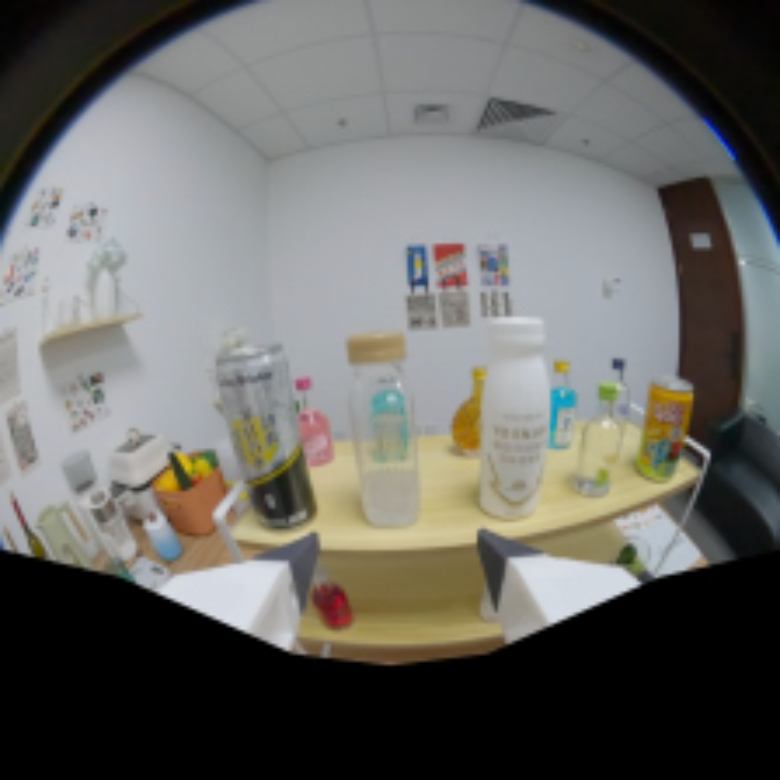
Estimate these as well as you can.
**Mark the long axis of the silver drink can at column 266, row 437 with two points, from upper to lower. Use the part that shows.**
column 249, row 345 and column 292, row 527

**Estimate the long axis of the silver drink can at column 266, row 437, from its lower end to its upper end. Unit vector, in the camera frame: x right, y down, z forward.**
x=-0.09, y=-0.96, z=-0.25

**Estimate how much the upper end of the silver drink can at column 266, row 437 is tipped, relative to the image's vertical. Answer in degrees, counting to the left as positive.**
13

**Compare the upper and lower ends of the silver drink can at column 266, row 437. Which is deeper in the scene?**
Lower.

